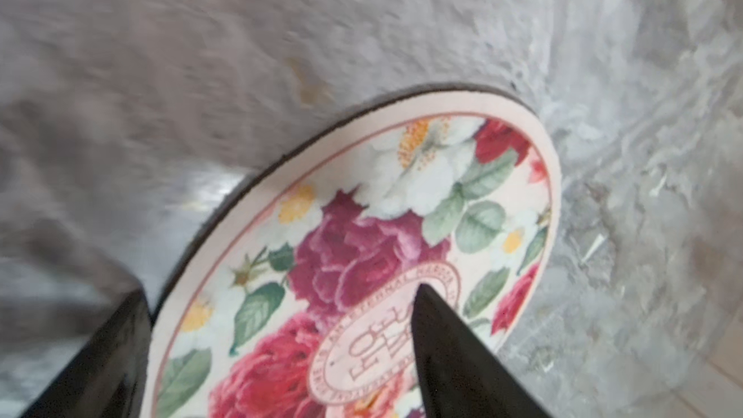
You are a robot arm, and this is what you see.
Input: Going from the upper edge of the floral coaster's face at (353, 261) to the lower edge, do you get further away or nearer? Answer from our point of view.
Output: Further away
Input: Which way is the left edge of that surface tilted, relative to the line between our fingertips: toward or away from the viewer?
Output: Toward the viewer
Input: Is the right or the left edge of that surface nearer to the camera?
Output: The left edge
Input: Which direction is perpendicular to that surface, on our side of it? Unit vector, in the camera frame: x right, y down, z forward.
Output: x=0.54, y=0.58, z=-0.61
